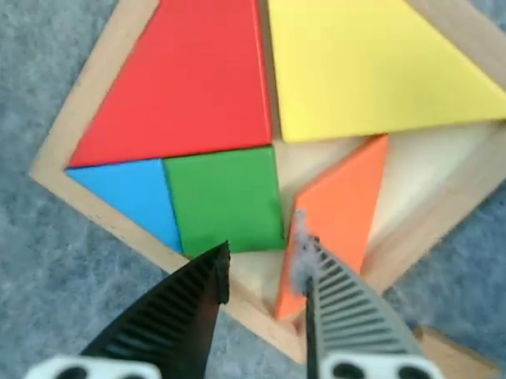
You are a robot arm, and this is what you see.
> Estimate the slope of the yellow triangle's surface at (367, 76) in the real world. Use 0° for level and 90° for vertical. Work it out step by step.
Normal (right, down, forward): (-0.07, 0.27, -0.96)
Up: (-0.07, 0.30, -0.95)
Result: 2 deg
